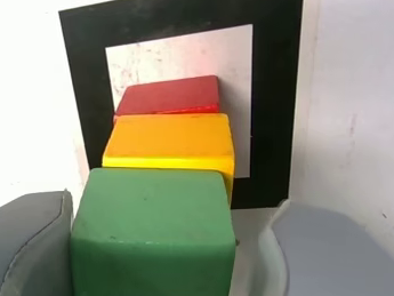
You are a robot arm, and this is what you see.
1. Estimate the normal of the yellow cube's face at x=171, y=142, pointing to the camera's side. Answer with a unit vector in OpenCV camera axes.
x=0.01, y=-0.90, z=-0.43
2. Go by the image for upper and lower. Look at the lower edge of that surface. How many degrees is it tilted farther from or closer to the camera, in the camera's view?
closer by 65°
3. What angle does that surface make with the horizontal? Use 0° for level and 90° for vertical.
89°
